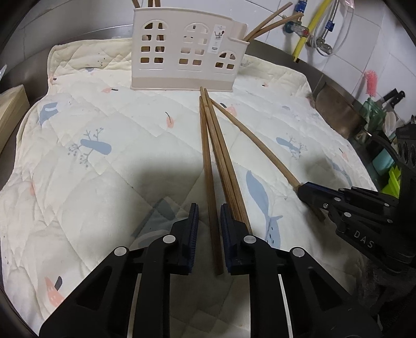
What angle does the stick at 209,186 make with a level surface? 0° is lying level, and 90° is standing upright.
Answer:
1°
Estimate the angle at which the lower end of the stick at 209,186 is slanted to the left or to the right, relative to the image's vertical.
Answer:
to the right by 6°
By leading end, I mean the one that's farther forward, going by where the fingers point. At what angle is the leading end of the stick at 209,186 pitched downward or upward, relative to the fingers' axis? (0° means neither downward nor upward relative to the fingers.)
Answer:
upward by 38°
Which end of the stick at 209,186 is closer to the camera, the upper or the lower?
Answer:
the lower end
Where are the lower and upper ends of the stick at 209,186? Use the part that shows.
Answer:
219,275 and 200,96
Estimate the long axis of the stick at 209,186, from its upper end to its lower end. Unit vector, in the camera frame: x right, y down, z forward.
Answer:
[0.08, 0.81, -0.58]
